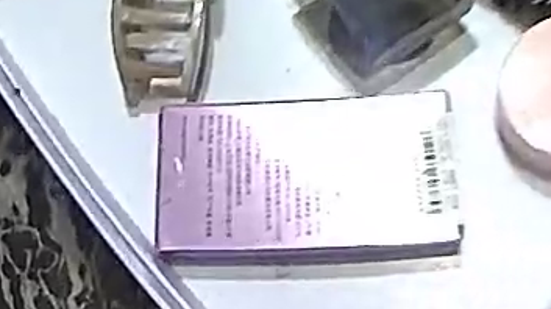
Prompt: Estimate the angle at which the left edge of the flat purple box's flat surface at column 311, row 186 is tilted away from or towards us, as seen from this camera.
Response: Away from us by 5 degrees

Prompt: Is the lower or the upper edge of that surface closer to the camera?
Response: The lower edge

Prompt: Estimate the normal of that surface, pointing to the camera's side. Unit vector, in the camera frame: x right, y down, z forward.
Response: (-0.12, -0.25, -0.96)

